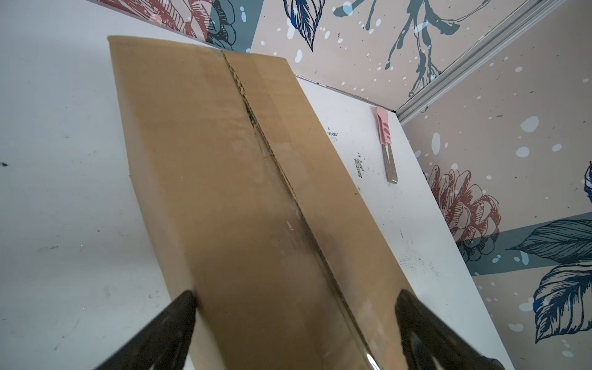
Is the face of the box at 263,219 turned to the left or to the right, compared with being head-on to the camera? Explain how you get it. Normal (right, down, forward): x=0.43, y=-0.42, z=-0.80
Result: Right.
